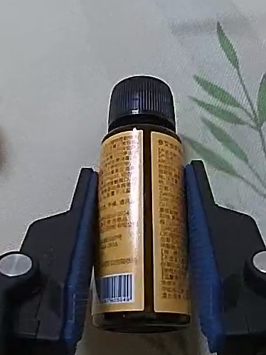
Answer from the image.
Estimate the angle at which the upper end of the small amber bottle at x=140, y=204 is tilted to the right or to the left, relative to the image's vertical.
0 degrees

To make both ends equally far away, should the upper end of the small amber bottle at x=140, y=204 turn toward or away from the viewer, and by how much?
turn it 28 degrees toward the viewer

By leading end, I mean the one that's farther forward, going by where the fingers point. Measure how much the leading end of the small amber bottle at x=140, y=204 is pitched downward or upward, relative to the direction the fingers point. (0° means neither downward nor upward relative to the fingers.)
32 degrees upward

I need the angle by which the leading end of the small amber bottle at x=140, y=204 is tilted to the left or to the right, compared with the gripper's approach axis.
1 degree to the right

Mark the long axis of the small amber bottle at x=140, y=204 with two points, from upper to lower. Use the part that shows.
x=141, y=76 and x=140, y=331

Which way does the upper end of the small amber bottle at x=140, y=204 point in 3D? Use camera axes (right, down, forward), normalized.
[0.02, -0.87, 0.49]

